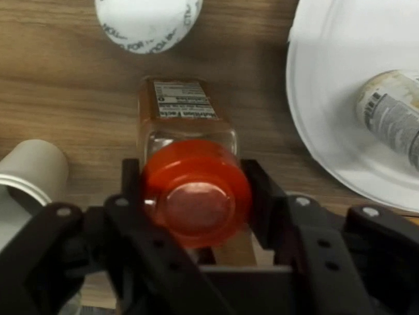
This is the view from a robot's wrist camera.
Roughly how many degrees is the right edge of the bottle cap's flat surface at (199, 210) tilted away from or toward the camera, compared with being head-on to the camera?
Away from the camera by 7°
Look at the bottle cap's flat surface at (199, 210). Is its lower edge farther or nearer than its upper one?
Farther
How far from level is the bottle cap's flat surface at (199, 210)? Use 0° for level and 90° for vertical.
5°
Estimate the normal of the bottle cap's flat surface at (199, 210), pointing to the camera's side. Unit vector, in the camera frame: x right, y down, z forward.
x=0.14, y=0.44, z=-0.88
